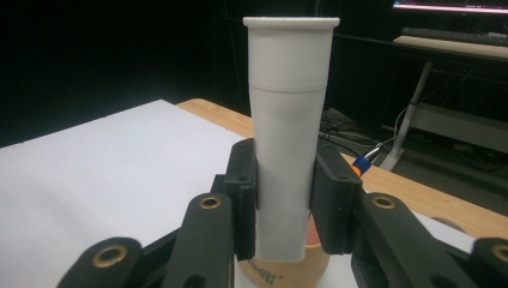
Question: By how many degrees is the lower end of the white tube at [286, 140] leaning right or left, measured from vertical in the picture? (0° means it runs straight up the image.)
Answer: Left by 4°

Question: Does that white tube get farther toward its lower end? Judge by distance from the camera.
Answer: Yes

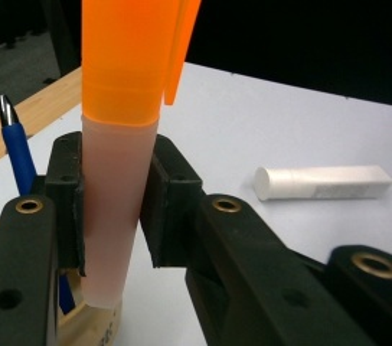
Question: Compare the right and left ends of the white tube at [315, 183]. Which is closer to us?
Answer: The left end

